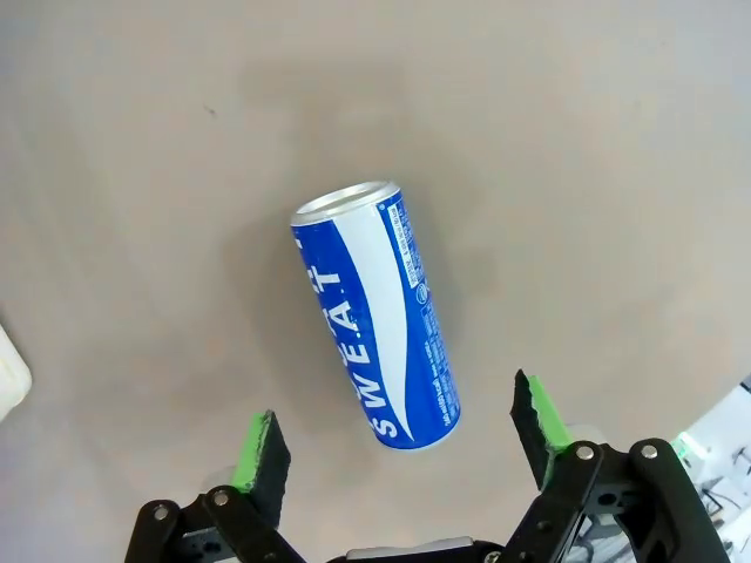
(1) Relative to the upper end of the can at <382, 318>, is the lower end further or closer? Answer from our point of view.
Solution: Further
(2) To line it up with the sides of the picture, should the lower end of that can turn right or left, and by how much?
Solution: Turn it left by 17 degrees
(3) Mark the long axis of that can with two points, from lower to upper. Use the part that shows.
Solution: <421, 448> and <342, 188>
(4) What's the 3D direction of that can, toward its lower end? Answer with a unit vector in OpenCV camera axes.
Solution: [0.27, 0.90, 0.35]
